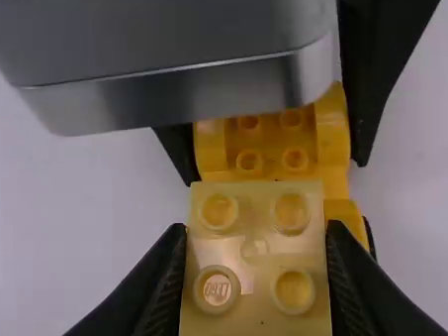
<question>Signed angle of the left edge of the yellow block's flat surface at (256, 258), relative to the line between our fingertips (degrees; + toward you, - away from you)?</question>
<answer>-1</answer>
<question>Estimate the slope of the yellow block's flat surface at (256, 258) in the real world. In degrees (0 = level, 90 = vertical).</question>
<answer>2 deg.</answer>
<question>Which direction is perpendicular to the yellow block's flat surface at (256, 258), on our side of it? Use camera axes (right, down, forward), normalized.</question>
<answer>(-0.10, -0.32, -0.94)</answer>
